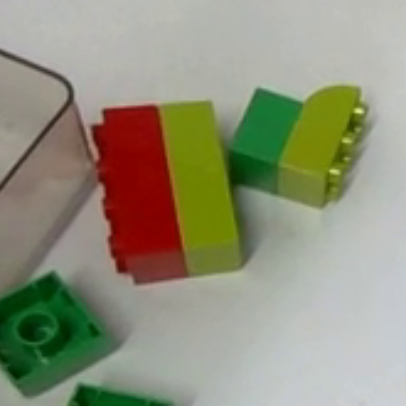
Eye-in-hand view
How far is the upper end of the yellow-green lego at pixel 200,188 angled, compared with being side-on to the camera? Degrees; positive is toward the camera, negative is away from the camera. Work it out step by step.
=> Ends: upper 185,102; lower 216,272
Axis, lower to upper (right, down, forward): (-0.13, -0.91, 0.40)
Result: -24
